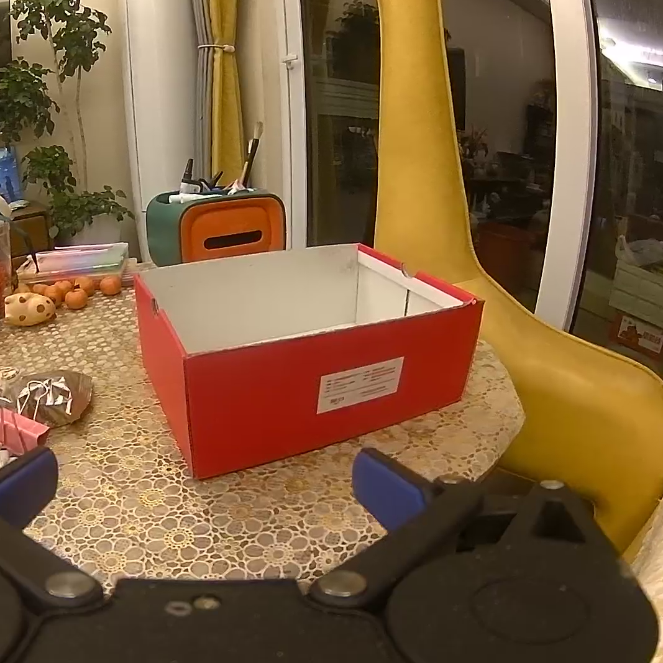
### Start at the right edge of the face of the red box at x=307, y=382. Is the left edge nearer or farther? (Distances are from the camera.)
Nearer

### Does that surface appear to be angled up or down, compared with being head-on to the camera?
Down

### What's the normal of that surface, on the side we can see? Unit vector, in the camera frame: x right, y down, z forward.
x=0.50, y=0.42, z=-0.75

